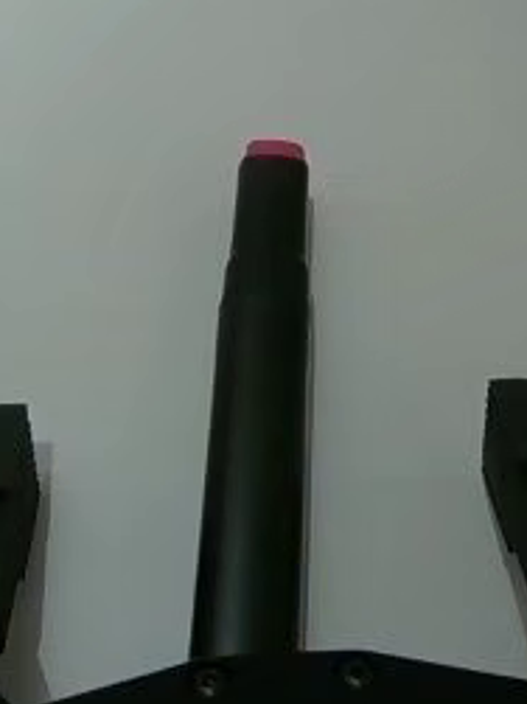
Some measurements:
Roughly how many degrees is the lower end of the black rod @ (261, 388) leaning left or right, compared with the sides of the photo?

3 degrees left

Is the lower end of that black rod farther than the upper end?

no

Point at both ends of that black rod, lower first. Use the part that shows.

(245, 662) and (276, 141)

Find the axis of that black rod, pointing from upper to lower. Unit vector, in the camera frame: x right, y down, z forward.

x=-0.05, y=0.84, z=-0.55

